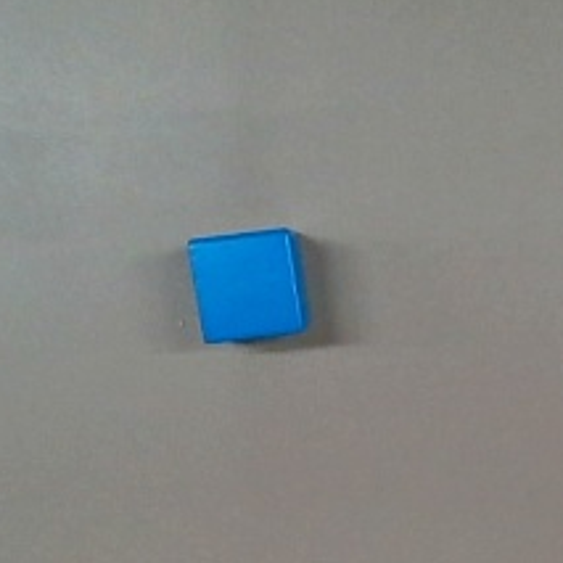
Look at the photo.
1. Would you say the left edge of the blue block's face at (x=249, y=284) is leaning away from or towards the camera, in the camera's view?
away
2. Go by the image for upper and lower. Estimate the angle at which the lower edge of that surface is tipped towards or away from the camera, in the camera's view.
away by 2°
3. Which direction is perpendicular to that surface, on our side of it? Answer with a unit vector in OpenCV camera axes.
x=-0.22, y=0.04, z=-0.98
